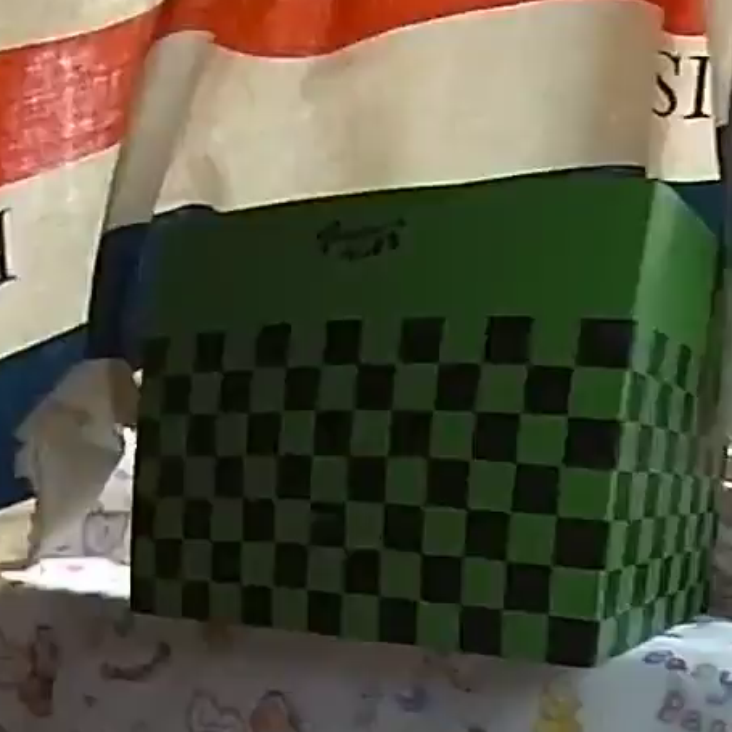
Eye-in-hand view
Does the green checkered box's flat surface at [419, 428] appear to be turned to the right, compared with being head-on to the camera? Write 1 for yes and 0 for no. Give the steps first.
Normal (right, down, forward): (-0.54, -0.10, -0.84)
Result: 0
